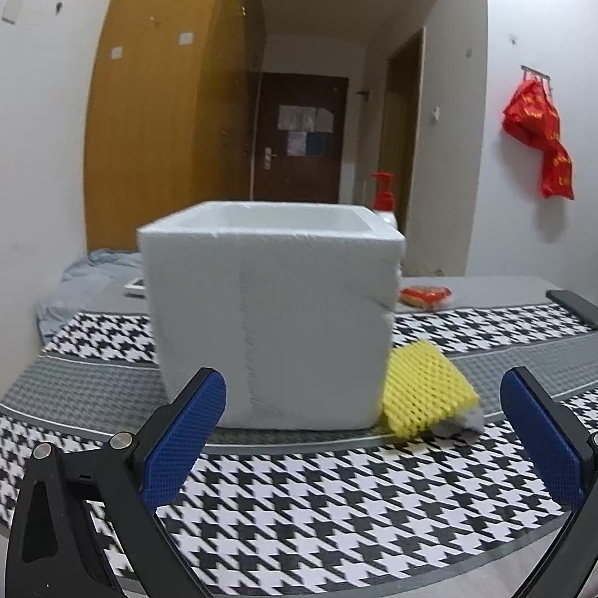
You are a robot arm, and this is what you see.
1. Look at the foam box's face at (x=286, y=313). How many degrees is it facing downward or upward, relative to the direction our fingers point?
Down by 3 degrees
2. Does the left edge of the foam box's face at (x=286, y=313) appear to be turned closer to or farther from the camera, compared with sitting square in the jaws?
Closer
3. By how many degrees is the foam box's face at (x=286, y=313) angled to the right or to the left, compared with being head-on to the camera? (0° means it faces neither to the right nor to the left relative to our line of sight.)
Left by 3 degrees
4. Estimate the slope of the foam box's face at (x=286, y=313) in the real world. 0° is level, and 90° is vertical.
90 degrees
